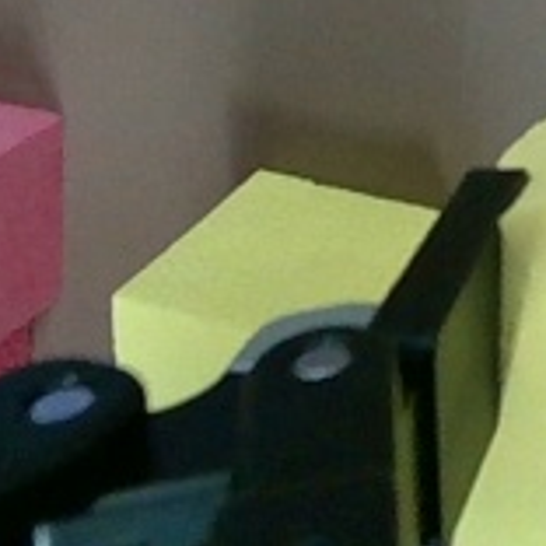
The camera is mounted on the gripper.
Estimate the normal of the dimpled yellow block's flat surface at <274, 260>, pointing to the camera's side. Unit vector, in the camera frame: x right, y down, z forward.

(-0.04, -0.82, -0.57)

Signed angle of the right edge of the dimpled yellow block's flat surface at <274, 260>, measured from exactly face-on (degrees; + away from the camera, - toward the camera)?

-3

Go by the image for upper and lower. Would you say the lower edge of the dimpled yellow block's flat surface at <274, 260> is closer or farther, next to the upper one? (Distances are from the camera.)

Closer

